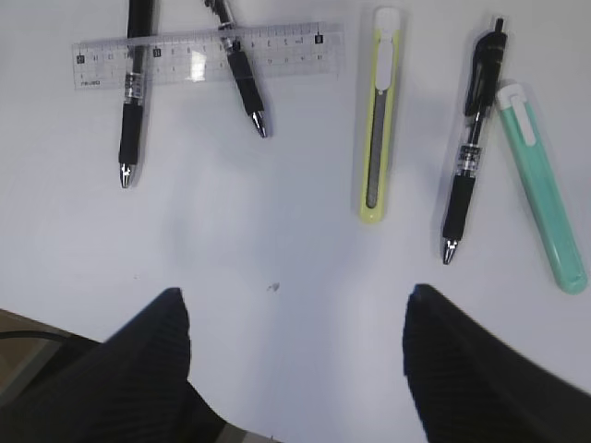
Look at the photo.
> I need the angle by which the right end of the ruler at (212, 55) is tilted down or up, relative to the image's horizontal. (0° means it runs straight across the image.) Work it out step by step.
Ends: right (343, 45); left (70, 65)
Result: 4 degrees up
